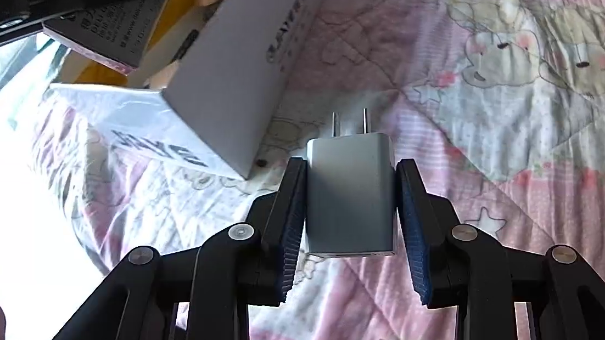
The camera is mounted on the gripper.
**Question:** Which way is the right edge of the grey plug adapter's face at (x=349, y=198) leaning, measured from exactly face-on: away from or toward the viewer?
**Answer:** Toward

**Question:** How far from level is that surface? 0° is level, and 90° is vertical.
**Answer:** 13°

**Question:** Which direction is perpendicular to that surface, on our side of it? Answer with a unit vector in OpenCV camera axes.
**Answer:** (-0.34, -0.21, -0.92)

